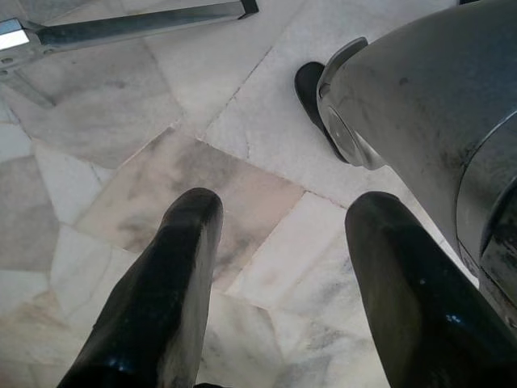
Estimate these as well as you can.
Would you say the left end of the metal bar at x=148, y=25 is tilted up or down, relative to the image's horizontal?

down

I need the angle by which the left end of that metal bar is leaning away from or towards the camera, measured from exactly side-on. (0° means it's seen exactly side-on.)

towards the camera by 45 deg

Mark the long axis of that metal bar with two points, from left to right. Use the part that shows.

x=39, y=40 and x=246, y=10

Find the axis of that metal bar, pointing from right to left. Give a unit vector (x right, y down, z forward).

[-0.52, 0.48, -0.71]

